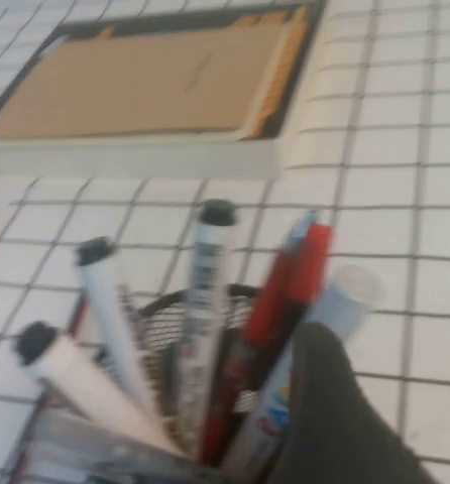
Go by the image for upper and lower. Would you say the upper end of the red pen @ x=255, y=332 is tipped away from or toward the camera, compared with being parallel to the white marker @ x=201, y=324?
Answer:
toward the camera
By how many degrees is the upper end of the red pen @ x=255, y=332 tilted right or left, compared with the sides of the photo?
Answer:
right by 24°
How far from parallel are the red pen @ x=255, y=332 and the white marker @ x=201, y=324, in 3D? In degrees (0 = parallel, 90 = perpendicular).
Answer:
17°
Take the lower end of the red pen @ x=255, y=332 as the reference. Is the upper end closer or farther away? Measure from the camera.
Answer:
closer
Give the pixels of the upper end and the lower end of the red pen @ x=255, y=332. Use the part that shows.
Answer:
x=310, y=210 and x=198, y=459
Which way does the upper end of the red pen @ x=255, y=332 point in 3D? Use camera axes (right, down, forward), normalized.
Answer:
(0.31, -0.82, -0.48)
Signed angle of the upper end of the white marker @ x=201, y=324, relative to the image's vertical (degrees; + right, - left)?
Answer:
7
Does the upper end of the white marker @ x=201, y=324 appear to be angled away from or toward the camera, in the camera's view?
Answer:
toward the camera
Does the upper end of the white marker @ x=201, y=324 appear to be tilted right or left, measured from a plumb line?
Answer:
right
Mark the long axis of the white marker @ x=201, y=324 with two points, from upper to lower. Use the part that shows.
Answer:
x=217, y=199 and x=185, y=456
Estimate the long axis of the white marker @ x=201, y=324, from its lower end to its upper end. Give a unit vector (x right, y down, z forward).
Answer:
(0.13, -0.95, -0.30)
